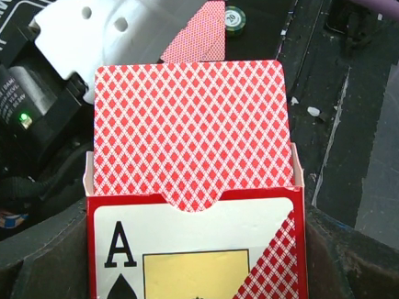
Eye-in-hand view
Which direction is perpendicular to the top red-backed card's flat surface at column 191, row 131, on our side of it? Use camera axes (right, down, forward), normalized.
[0.01, -0.29, -0.96]
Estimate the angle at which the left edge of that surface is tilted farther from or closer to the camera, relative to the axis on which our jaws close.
1° closer
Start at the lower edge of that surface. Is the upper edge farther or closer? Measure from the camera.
Farther
